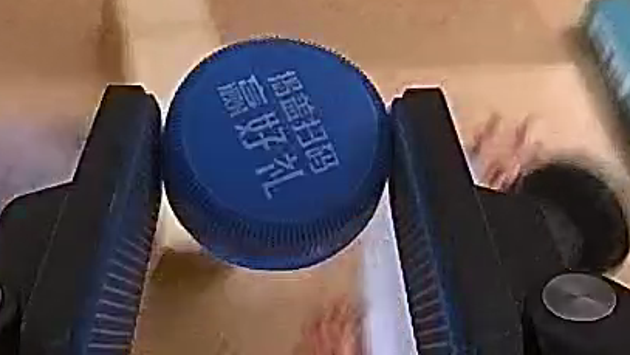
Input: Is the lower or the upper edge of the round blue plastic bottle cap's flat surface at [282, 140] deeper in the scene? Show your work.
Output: Normal (right, down, forward): [0.05, -0.29, -0.95]
Result: upper
